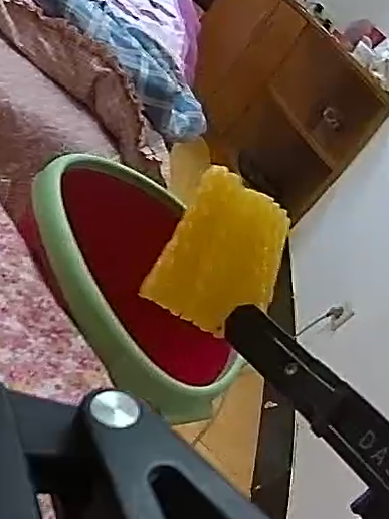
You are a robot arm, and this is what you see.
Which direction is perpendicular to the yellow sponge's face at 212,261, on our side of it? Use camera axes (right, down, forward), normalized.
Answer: [0.61, 0.40, -0.69]
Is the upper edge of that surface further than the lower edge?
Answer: no
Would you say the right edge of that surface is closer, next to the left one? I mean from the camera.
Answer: no
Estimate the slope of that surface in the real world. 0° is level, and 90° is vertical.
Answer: 64°
